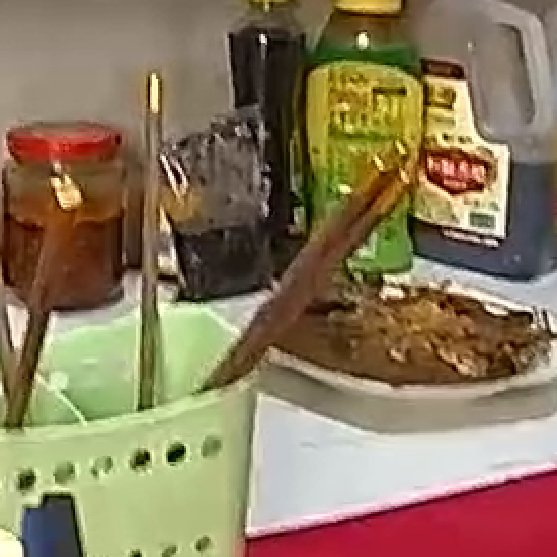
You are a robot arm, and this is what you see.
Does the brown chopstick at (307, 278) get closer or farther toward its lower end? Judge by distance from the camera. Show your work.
Ends: lower (208, 398); upper (403, 157)
Axis, upper to lower (right, down, forward): [-0.57, 0.70, 0.44]
Result: Farther
